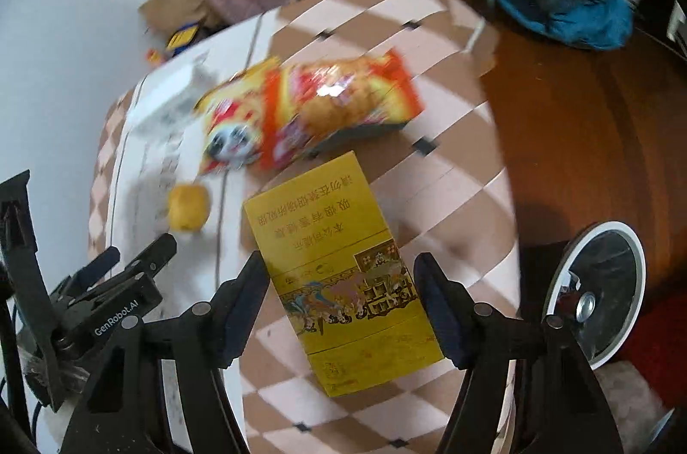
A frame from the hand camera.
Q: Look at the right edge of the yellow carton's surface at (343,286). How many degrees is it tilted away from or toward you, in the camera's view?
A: 6 degrees toward
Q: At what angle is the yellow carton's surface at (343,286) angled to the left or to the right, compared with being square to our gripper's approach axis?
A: 7 degrees left
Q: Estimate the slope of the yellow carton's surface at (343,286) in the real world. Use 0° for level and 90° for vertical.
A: 9 degrees
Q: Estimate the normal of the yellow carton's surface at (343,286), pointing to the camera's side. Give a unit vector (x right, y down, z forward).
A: (-0.09, -0.08, -0.99)
